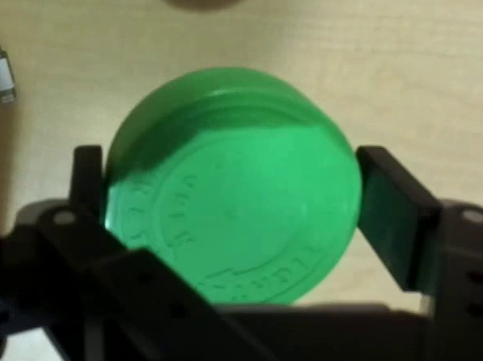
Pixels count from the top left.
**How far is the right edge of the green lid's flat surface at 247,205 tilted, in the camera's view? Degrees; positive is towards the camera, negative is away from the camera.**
-12

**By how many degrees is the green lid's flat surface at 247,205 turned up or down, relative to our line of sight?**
Down by 25°

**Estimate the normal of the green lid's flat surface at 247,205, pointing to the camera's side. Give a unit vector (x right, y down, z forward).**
[0.18, 0.37, -0.91]

